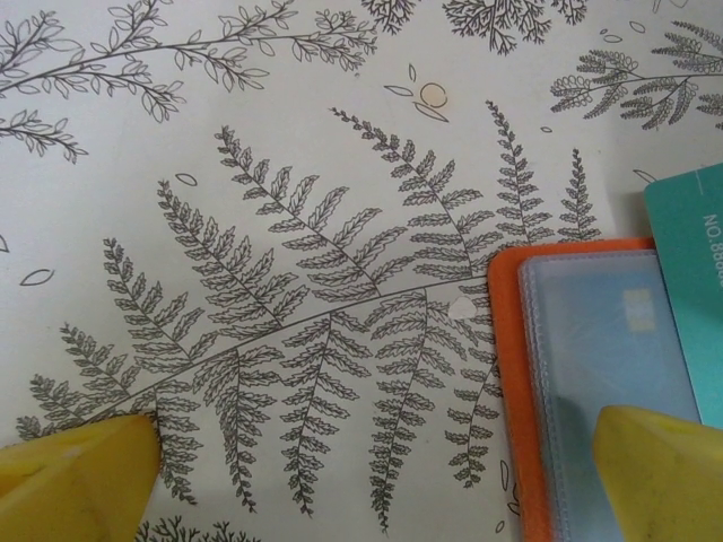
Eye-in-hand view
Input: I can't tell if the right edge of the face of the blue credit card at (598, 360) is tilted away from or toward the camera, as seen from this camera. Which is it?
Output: away from the camera
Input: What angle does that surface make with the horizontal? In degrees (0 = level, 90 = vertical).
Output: 2°
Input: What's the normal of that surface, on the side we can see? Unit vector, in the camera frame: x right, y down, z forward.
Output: (0.12, -0.16, -0.98)
